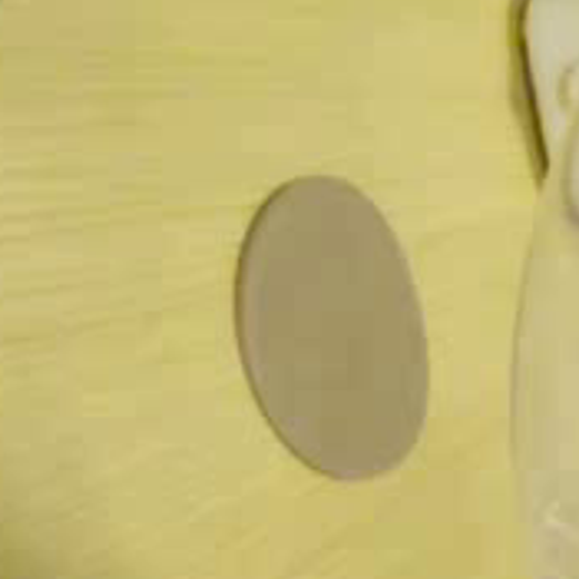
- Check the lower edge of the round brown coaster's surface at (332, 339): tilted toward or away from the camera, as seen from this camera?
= toward the camera
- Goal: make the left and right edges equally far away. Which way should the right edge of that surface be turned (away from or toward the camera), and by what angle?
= turn it toward the camera by 52 deg
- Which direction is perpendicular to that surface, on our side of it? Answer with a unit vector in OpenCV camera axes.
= [0.76, -0.20, -0.62]
